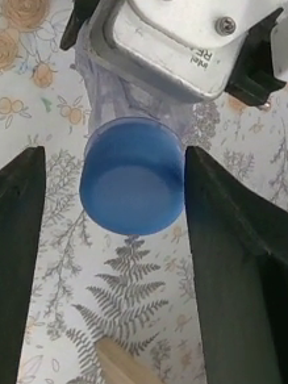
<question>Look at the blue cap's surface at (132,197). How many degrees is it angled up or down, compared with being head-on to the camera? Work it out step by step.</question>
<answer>Normal (right, down, forward): x=0.04, y=0.59, z=-0.81
Result: 37° down</answer>
